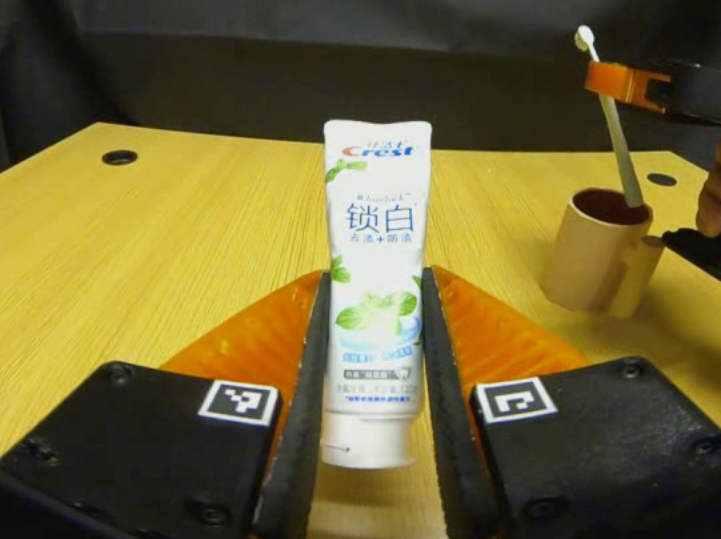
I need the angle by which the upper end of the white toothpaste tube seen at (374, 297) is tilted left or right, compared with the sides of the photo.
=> 0 deg.
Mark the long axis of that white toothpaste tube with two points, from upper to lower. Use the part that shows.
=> (375, 120) and (374, 468)
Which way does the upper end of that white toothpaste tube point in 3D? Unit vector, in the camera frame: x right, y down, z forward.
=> (0.01, -1.00, 0.04)
